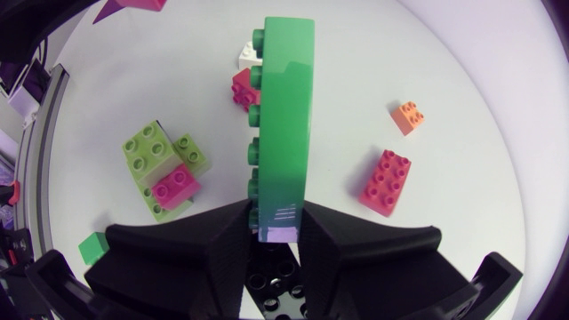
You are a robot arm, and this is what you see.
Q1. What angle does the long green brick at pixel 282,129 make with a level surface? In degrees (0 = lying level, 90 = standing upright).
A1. 39°

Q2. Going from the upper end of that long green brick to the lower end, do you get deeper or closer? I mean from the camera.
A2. Deeper

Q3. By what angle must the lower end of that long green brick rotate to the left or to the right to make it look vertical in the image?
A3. Turn it to the right by 3°

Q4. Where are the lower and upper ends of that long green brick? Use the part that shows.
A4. 277,242 and 287,17

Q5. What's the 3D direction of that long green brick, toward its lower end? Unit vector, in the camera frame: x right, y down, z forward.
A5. x=-0.05, y=0.94, z=0.33

